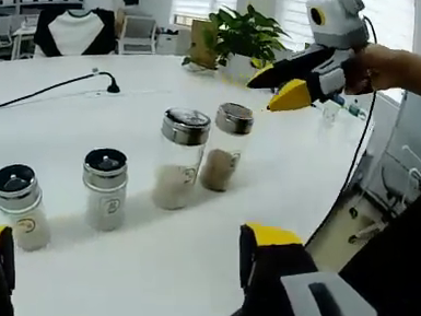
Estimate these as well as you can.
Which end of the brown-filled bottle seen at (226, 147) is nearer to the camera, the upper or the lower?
the upper end

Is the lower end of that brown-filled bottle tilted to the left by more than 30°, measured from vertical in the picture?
no

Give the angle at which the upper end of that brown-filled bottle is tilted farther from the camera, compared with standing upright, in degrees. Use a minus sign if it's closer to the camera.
3

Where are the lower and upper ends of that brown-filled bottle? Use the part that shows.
(211, 190) and (239, 104)

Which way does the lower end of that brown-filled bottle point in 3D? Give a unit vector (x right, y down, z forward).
(-0.26, 0.84, 0.47)

